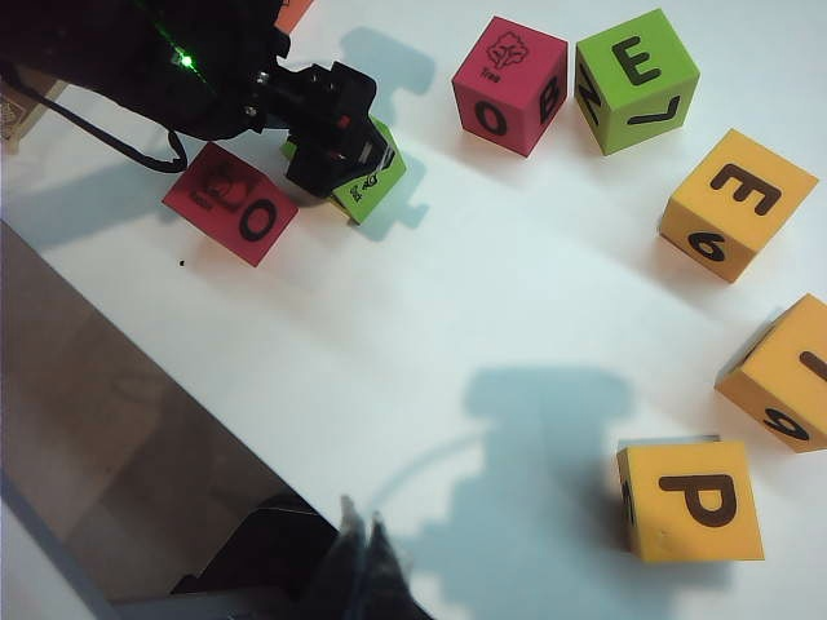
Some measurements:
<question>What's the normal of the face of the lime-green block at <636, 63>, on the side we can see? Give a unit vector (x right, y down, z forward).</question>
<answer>(-0.23, -0.27, -0.93)</answer>
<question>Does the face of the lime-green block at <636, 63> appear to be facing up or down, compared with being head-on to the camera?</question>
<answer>up</answer>
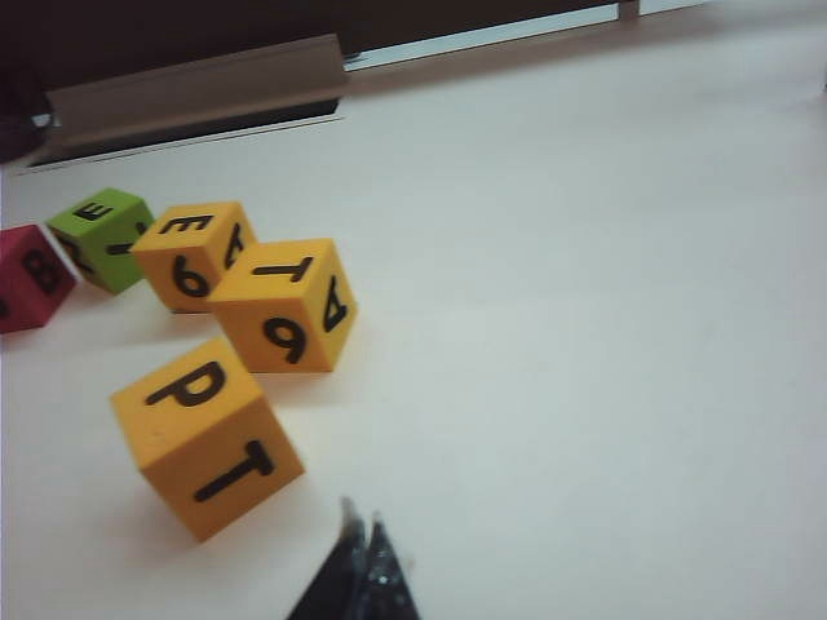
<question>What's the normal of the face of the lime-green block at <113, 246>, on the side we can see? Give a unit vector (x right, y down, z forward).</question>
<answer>(0.76, 0.26, -0.59)</answer>
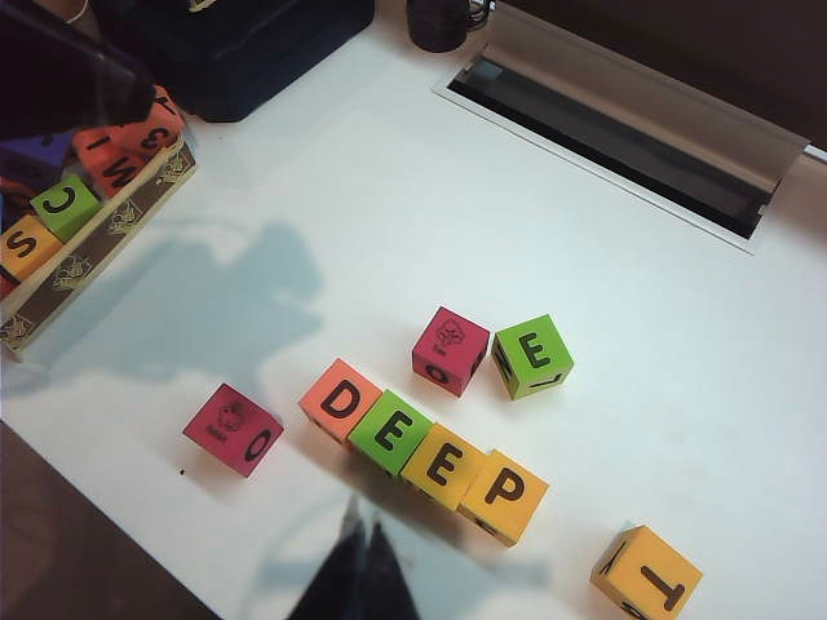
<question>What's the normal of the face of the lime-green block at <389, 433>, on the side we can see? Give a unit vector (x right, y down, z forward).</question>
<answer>(-0.01, -0.43, -0.90)</answer>
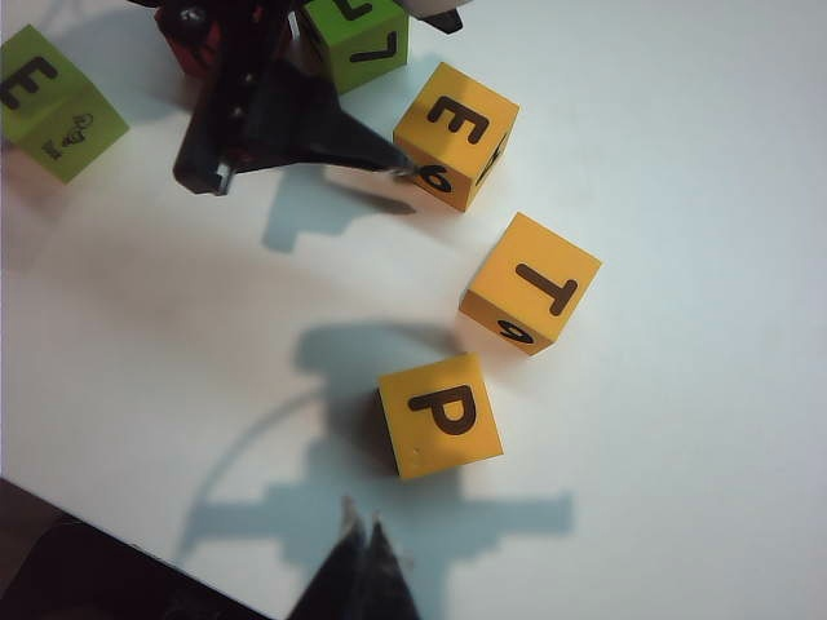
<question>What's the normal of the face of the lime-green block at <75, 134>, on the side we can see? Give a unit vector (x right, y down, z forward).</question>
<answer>(0.71, 0.69, -0.14)</answer>
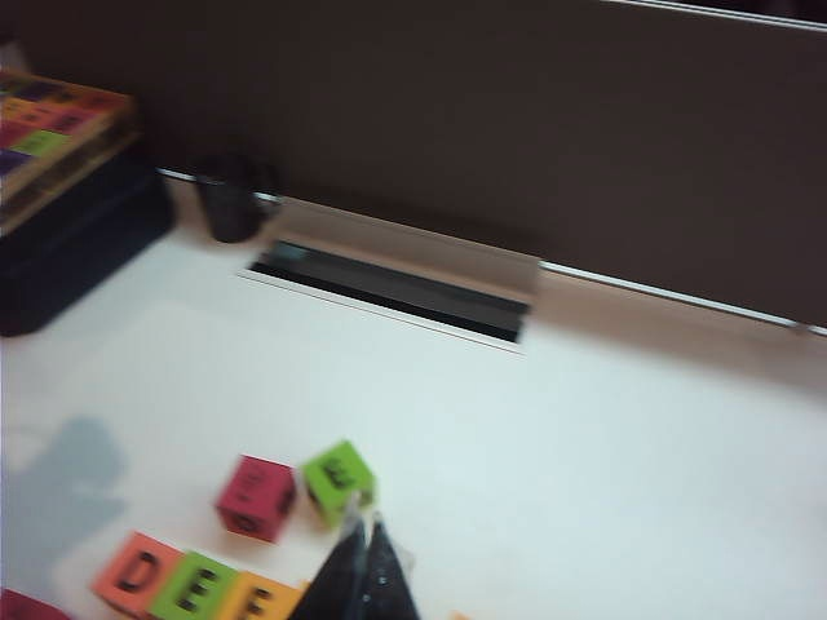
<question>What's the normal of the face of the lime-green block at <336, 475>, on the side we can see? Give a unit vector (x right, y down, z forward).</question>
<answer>(0.01, -0.68, -0.73)</answer>
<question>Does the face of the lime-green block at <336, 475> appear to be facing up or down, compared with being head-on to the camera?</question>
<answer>up</answer>
